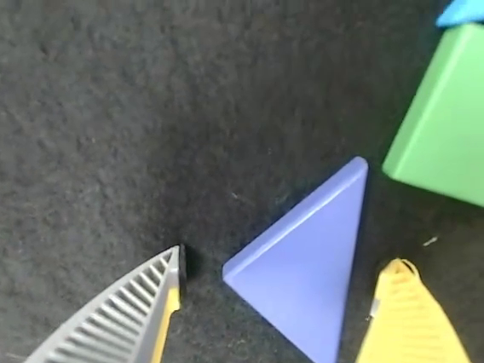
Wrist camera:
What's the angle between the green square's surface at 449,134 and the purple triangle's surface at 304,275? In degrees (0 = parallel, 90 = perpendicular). 2°
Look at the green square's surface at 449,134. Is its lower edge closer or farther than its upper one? farther
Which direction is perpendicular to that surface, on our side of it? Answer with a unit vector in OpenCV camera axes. (0.02, 0.32, -0.95)
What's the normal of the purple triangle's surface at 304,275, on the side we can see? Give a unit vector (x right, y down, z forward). (0.06, 0.33, -0.94)
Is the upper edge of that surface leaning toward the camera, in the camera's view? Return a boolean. true
